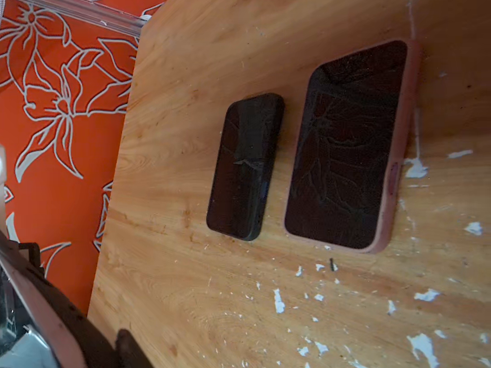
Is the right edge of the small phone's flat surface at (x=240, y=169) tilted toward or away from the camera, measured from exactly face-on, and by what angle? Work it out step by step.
Normal (right, down, forward): (-0.72, -0.19, -0.67)
Result: Toward by 48 degrees.
